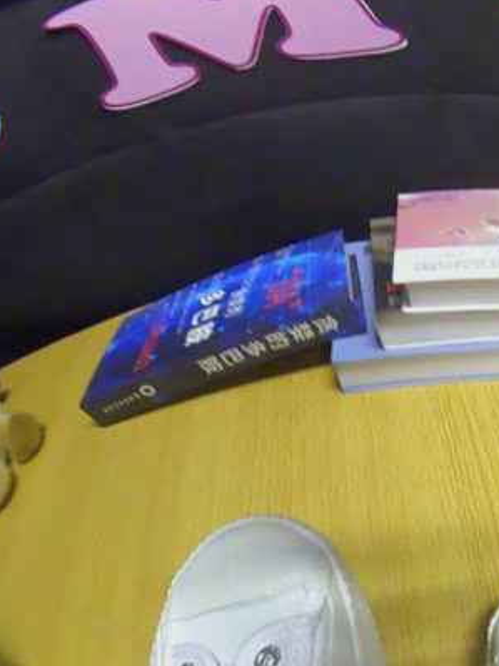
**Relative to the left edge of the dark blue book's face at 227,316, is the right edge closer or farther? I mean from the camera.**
closer

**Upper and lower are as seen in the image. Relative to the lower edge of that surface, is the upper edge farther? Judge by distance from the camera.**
yes

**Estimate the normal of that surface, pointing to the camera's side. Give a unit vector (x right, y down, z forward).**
x=-0.50, y=-0.74, z=-0.45

